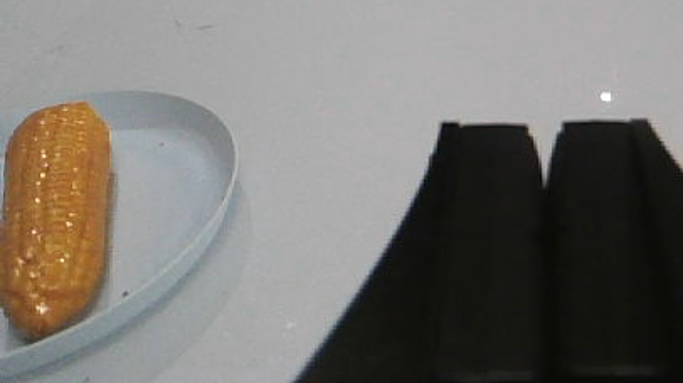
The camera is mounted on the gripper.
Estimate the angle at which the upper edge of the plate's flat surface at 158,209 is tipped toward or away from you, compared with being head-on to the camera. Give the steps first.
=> Normal (right, down, forward): x=-0.15, y=-0.75, z=-0.64
Result: Away by 51 degrees
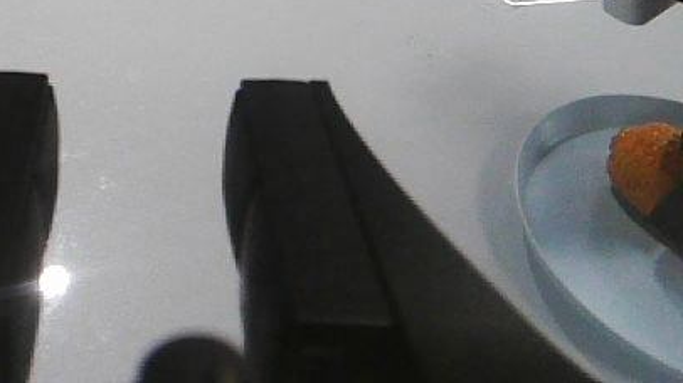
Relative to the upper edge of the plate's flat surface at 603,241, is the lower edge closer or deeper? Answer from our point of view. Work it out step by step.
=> Normal (right, down, forward): x=0.13, y=-0.59, z=-0.80
Result: Closer
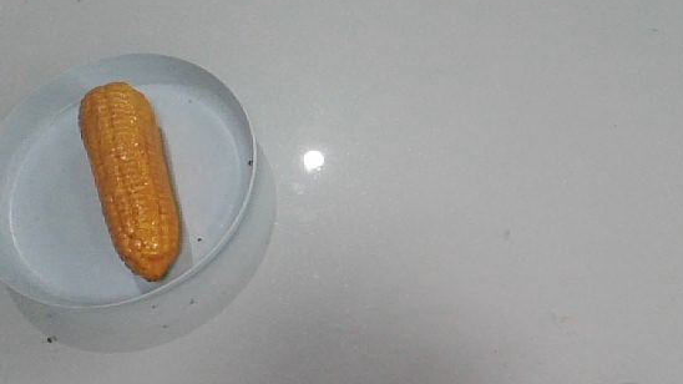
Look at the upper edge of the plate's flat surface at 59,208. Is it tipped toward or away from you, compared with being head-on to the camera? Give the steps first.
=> Normal (right, down, forward): x=-0.14, y=-0.48, z=-0.87
Result: Away
